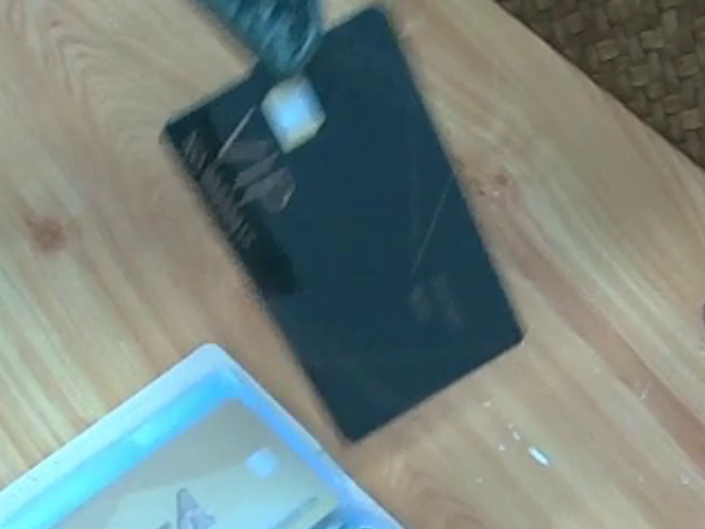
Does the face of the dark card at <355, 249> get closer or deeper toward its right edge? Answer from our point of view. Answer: Deeper
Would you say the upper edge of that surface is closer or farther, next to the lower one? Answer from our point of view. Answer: Closer
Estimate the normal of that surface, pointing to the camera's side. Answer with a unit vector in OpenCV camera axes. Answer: [0.28, 0.23, -0.93]
